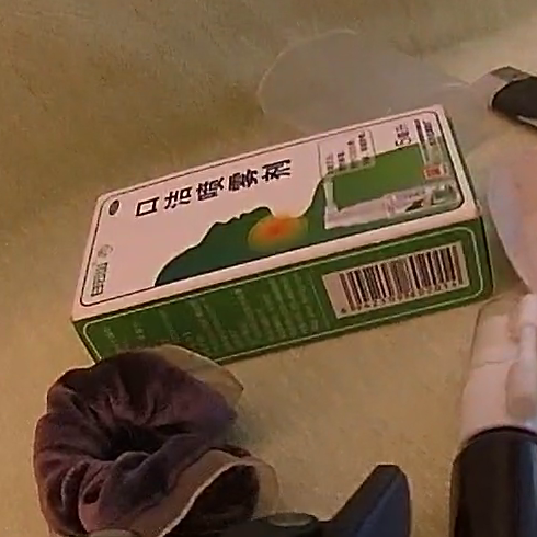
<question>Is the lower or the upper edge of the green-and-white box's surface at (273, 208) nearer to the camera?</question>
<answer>Lower.</answer>
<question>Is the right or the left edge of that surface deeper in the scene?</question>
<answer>Left.</answer>
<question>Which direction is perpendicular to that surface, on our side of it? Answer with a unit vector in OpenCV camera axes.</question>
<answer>[-0.28, -0.71, -0.65]</answer>
